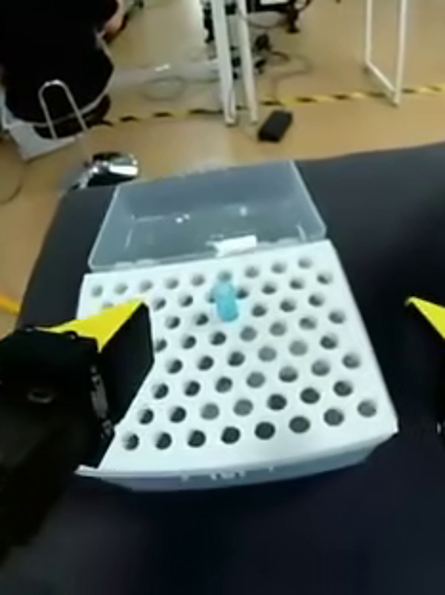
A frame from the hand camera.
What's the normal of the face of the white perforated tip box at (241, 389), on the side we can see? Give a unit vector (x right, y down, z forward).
x=-0.10, y=-0.55, z=-0.83

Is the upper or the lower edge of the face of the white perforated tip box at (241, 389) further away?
the upper edge

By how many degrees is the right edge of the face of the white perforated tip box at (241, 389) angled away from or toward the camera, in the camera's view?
toward the camera by 5°

